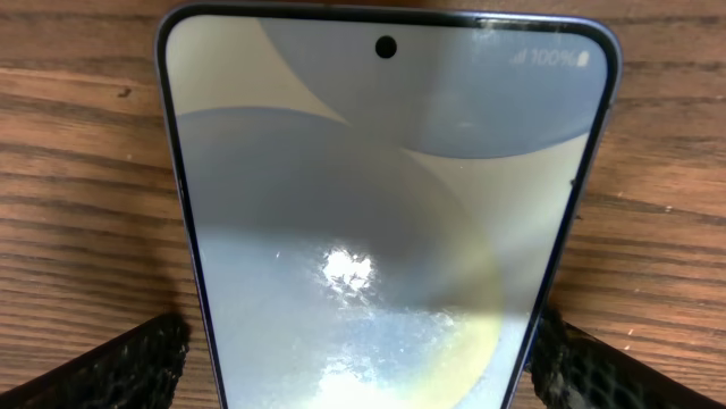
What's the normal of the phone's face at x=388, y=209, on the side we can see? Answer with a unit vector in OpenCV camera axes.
(-0.02, 0.42, -0.91)
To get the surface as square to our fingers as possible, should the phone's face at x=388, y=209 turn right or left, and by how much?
turn it right by 1 degree
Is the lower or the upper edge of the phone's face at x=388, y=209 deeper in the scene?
the lower edge
